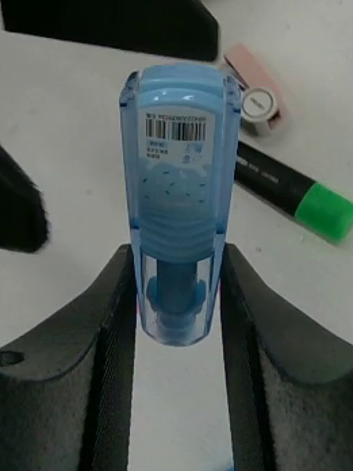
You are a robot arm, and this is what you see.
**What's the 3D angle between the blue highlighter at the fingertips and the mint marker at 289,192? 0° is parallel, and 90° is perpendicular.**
81 degrees

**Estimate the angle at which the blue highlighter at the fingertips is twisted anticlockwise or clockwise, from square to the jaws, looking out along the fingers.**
2 degrees clockwise

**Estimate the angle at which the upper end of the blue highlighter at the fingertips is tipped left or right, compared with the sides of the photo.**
2 degrees right

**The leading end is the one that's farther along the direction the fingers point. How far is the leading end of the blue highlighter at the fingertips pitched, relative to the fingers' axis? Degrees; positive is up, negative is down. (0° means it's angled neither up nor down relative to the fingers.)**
72

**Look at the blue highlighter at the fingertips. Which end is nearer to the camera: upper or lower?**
upper

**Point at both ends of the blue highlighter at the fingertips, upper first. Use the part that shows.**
182,63 and 172,345

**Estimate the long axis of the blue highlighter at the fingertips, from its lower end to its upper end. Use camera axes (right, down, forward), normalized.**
(0.03, -0.79, -0.62)

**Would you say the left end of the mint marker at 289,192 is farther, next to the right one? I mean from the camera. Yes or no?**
yes

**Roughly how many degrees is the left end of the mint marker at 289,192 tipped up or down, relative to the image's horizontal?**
31 degrees up

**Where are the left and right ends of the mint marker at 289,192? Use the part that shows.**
230,156 and 350,228

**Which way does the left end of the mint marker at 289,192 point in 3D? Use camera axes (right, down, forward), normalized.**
(-0.75, -0.53, 0.39)

